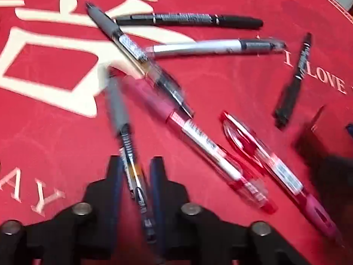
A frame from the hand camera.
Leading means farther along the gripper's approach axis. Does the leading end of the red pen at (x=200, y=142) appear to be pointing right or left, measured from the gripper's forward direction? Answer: left
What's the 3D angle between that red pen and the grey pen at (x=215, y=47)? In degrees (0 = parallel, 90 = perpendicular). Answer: 54 deg
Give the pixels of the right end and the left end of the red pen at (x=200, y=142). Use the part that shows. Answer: (x=274, y=211) and (x=123, y=73)
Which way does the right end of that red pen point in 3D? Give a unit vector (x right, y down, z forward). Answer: [0.73, 0.67, -0.15]
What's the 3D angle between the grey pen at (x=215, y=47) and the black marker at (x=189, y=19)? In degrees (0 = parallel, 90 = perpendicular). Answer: 4 deg
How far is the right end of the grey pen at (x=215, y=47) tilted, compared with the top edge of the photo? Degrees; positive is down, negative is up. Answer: -3
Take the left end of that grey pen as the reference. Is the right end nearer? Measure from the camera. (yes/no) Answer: no
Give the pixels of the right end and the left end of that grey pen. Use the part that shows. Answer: (x=286, y=46) and (x=145, y=52)
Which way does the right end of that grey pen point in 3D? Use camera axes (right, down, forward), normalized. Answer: [0.97, -0.13, 0.21]
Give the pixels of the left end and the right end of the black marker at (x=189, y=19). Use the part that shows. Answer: (x=115, y=20) and (x=263, y=25)
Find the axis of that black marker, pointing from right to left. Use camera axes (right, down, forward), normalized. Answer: [-0.98, 0.06, -0.21]
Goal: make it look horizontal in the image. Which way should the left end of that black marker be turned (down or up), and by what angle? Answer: turn it 2 deg down
